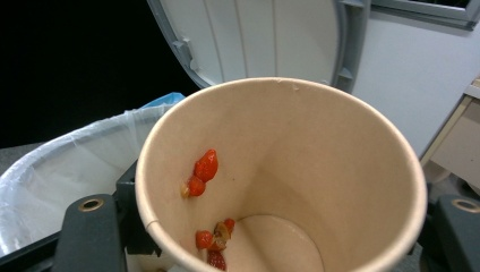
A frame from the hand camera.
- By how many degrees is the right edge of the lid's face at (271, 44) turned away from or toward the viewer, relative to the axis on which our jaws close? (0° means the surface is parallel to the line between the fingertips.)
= 44° toward the viewer.
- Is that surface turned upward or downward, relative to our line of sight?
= Downward.
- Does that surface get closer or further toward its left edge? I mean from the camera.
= Further.
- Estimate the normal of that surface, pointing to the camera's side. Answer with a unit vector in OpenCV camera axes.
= (-0.69, 0.59, -0.41)
